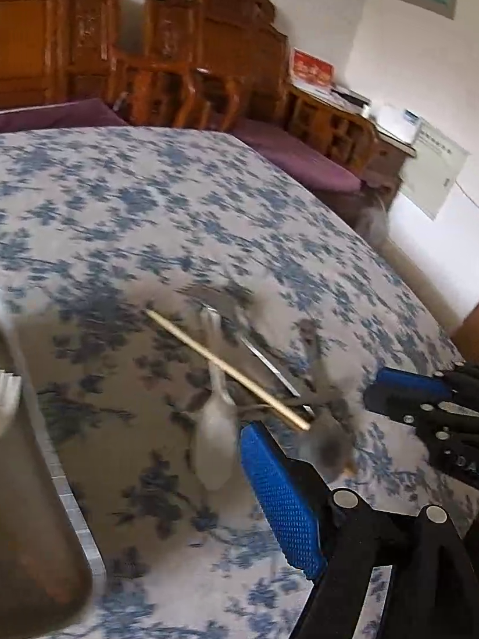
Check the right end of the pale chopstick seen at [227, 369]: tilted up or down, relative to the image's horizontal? down
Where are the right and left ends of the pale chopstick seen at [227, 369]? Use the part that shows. [308, 429] and [145, 309]
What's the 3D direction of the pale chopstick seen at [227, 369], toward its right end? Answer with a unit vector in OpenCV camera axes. x=0.82, y=0.57, z=-0.03
